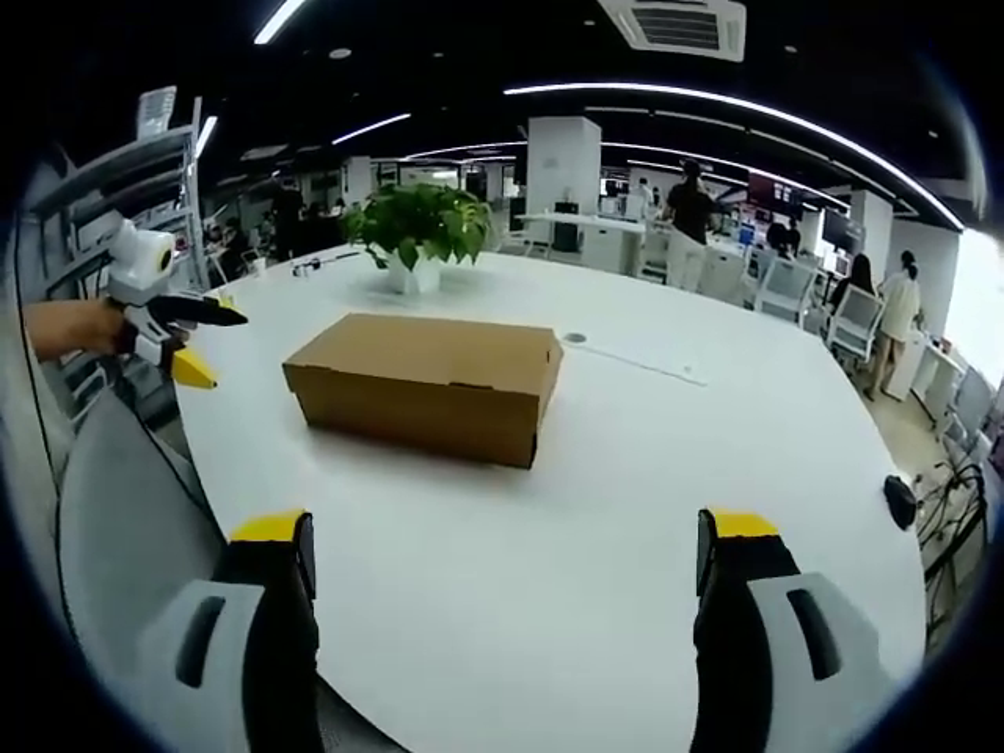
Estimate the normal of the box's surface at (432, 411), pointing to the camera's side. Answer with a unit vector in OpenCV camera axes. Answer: (-0.20, 0.54, -0.82)
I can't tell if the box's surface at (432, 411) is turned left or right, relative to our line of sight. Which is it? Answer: Left.
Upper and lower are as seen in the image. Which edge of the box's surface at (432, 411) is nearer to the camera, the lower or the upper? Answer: Upper.
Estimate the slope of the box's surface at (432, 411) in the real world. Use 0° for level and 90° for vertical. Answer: 89°.
